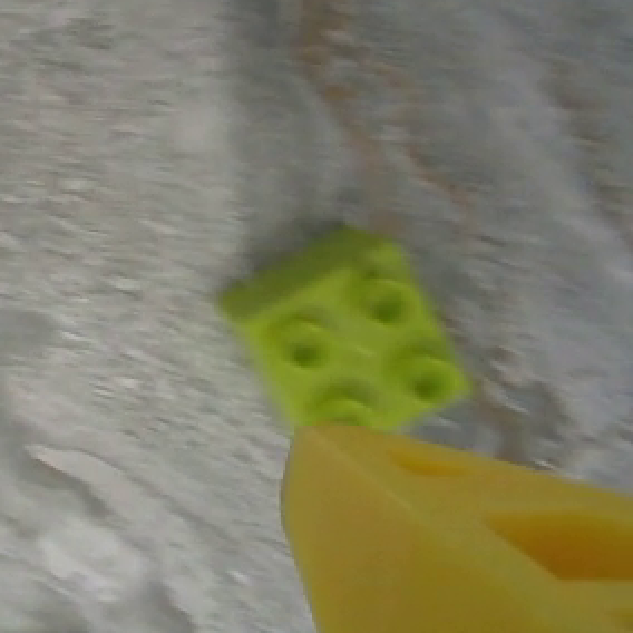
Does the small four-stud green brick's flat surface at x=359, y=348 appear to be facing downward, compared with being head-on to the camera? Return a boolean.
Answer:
true
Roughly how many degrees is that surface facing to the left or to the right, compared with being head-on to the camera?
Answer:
23 degrees to the right
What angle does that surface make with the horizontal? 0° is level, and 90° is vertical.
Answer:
2 degrees
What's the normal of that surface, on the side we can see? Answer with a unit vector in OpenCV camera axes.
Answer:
(0.35, 0.25, -0.90)
